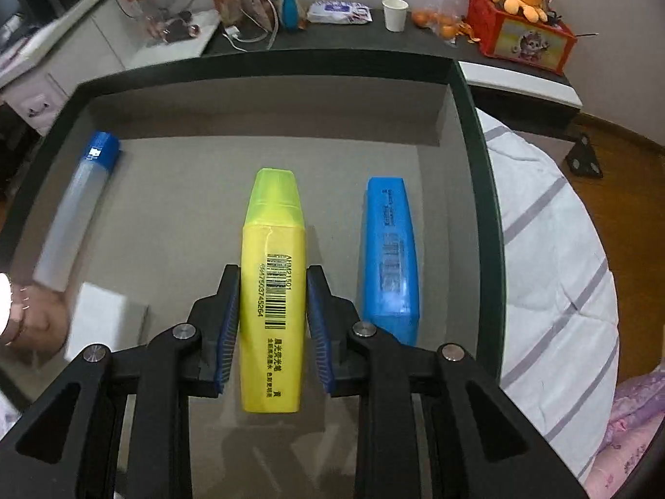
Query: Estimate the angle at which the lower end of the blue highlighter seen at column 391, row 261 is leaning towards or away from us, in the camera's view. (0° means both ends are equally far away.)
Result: 22 degrees towards
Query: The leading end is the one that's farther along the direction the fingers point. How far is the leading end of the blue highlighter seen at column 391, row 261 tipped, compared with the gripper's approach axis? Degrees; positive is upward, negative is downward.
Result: 44
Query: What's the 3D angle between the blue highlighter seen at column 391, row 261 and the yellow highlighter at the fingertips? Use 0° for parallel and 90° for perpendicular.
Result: 5 degrees
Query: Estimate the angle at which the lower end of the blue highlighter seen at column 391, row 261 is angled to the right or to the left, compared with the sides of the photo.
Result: 2 degrees right
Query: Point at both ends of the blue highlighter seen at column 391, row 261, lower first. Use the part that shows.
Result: column 390, row 346 and column 385, row 175
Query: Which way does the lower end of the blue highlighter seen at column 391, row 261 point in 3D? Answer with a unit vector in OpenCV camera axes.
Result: (-0.03, 0.92, -0.38)
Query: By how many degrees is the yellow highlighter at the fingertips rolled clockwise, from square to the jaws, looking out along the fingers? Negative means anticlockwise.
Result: 3
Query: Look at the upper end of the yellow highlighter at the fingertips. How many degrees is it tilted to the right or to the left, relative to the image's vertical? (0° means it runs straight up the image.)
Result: 2 degrees right
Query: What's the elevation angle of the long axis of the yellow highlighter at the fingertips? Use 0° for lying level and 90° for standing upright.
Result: 1 degree
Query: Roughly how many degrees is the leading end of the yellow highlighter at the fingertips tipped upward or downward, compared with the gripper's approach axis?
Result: 46 degrees up
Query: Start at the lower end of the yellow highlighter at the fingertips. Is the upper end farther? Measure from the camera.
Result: yes
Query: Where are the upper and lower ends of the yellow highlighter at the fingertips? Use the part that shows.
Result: column 279, row 168 and column 269, row 414
